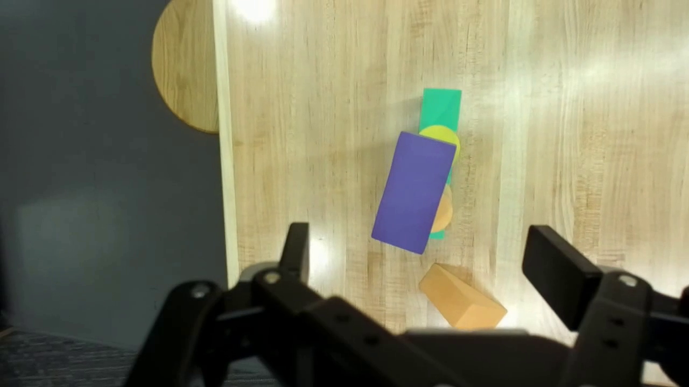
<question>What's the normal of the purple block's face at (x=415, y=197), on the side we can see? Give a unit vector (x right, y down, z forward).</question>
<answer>[-0.19, 0.12, -0.97]</answer>
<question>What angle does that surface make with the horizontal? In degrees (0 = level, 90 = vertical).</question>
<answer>4°</answer>
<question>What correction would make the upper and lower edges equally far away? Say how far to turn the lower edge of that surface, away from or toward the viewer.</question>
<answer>Turn it 8° toward the viewer</answer>
